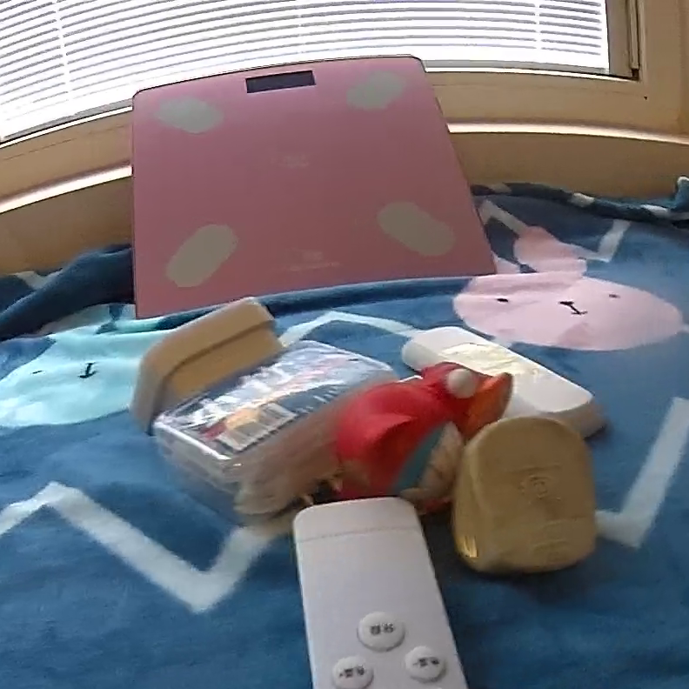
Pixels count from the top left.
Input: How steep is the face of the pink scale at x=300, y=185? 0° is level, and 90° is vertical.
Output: 41 degrees
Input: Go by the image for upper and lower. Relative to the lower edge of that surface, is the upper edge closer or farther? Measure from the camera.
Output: farther
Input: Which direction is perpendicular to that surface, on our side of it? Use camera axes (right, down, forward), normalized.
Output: (0.03, -0.43, -0.90)
